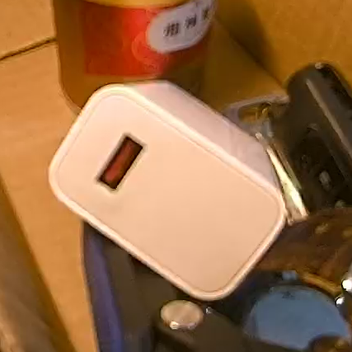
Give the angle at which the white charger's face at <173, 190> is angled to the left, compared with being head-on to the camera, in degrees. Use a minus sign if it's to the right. 10
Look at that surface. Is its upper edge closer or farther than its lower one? closer
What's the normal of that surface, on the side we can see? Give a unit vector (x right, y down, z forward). (-0.16, 0.23, -0.96)
